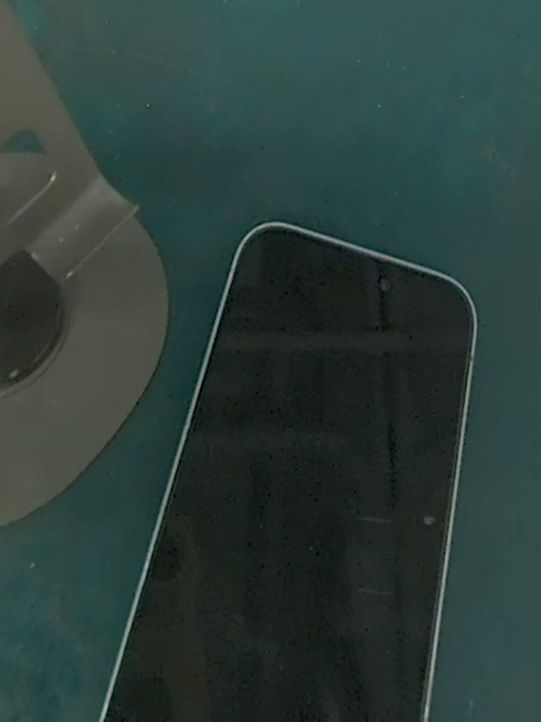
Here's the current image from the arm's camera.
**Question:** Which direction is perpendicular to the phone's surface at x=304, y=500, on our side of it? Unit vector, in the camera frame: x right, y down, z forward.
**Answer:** (0.14, -0.20, -0.97)

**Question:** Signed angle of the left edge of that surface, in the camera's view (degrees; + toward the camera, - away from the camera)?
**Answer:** 10

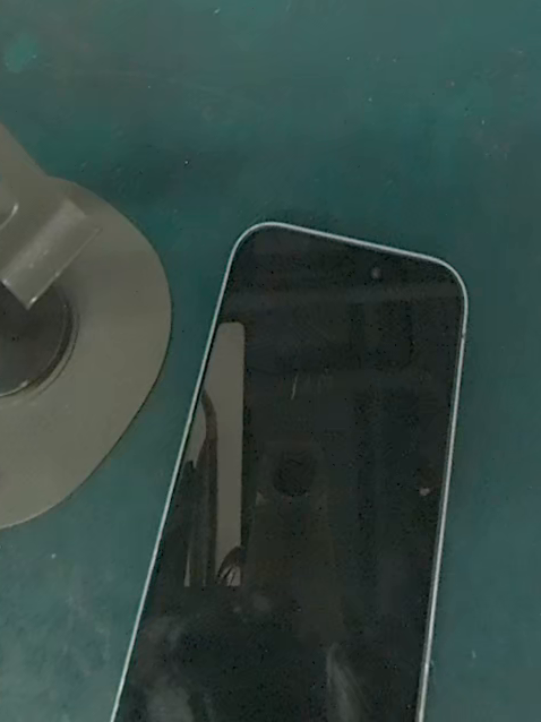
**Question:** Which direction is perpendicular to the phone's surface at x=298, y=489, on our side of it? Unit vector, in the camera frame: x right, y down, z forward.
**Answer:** (0.00, -0.15, -0.99)

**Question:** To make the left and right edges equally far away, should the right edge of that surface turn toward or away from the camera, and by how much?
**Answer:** turn it toward the camera by 2°

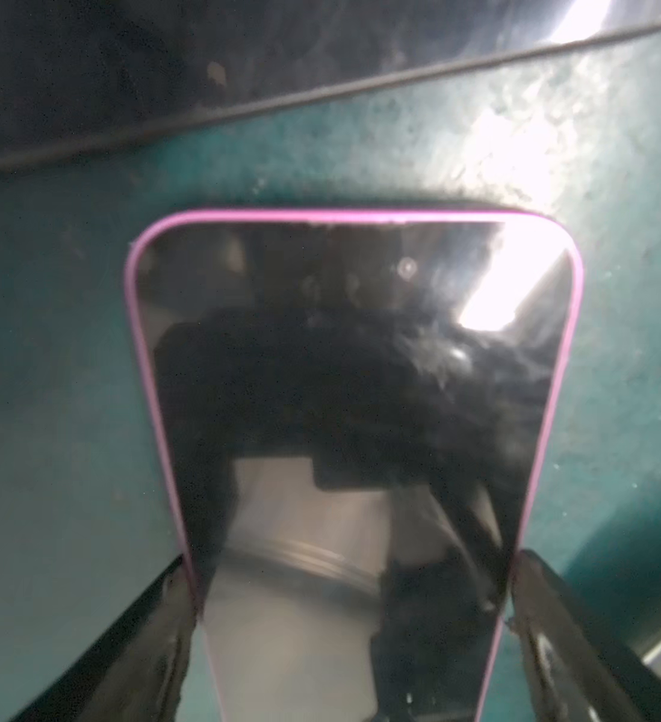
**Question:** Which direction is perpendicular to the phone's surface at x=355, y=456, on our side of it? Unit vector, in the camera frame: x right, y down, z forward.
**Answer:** (0.01, 0.43, -0.90)

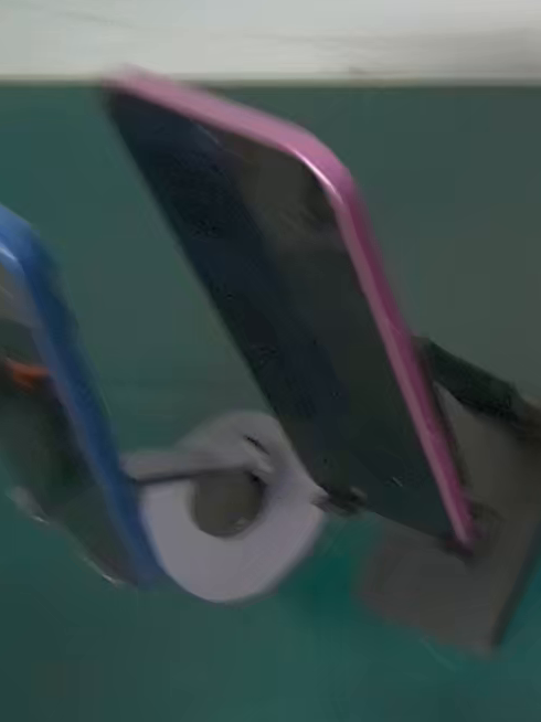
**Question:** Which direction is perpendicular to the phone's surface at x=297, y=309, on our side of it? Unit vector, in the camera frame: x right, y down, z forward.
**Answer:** (-0.65, 0.63, -0.43)

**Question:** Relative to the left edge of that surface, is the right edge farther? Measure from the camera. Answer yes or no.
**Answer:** no

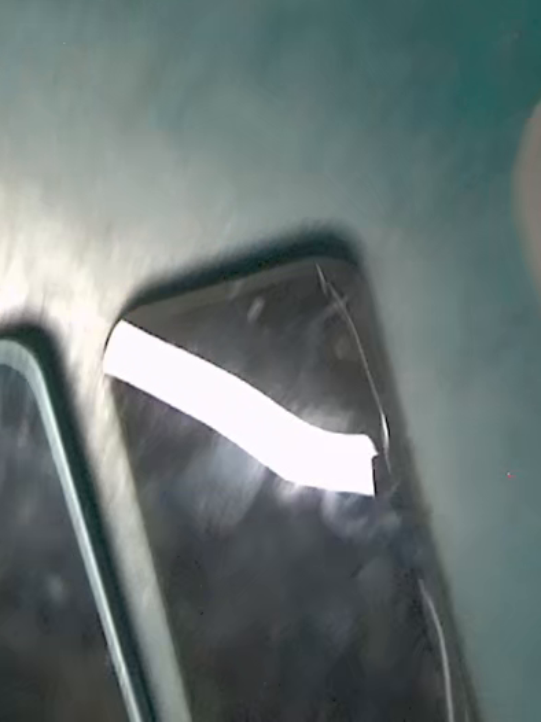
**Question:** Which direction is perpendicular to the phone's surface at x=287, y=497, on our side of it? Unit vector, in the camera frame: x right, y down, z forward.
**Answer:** (-0.02, 0.37, -0.93)

